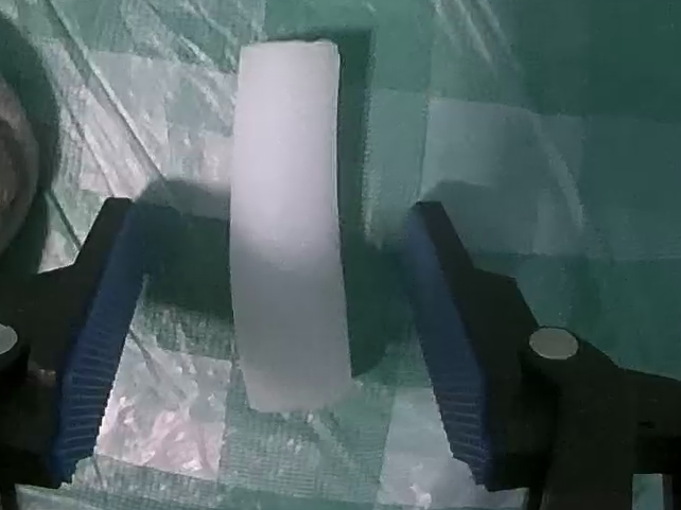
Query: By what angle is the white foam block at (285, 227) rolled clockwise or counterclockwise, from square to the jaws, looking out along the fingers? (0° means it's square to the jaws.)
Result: Counterclockwise by 2 degrees
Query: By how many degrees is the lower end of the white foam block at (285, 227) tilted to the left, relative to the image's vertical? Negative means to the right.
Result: -2
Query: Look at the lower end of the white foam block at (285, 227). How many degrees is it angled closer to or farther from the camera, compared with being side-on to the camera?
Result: Farther from the camera by 8 degrees
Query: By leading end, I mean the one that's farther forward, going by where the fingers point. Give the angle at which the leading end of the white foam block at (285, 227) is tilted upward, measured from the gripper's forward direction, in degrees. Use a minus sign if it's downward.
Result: 67
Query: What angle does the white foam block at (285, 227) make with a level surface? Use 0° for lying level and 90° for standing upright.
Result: 0 degrees
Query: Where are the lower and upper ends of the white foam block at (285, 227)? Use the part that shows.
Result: (291, 411) and (279, 42)
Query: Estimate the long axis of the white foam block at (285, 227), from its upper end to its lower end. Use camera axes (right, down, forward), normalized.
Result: (0.03, 0.98, 0.18)
